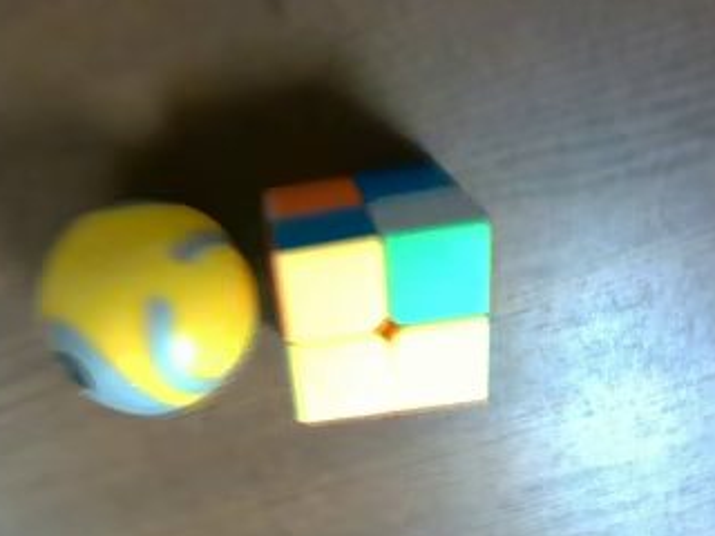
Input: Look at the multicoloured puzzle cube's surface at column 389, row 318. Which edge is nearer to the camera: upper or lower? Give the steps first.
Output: Normal (right, down, forward): (0.14, 0.36, -0.92)
Result: Upper
